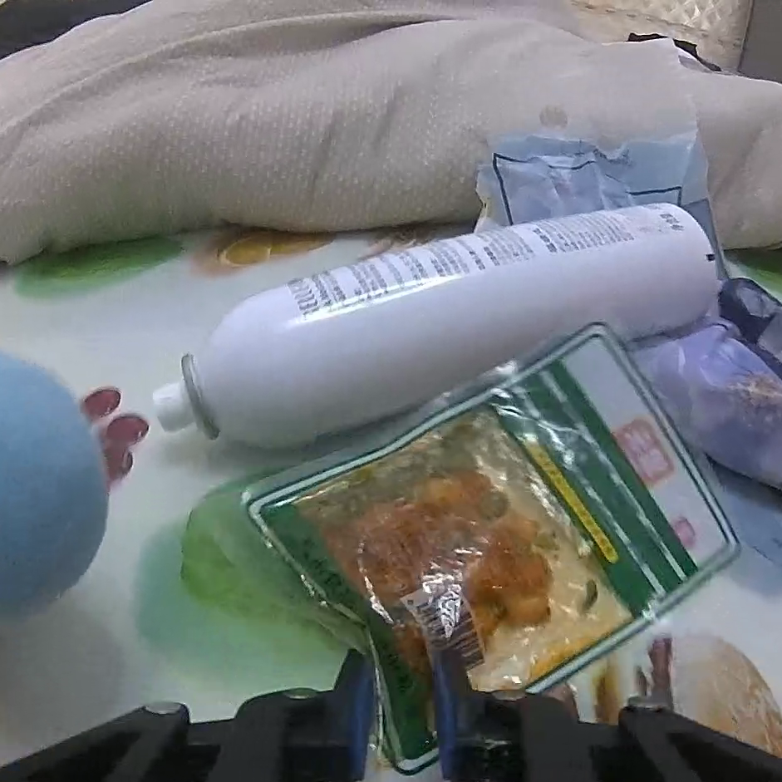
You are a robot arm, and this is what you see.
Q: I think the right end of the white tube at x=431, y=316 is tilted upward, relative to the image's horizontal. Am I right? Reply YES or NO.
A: YES
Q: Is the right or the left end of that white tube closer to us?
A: the left end
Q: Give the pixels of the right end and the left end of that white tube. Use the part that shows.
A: x=710, y=239 and x=160, y=421
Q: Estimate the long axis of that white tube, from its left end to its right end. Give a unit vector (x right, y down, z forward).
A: (0.92, -0.35, 0.20)
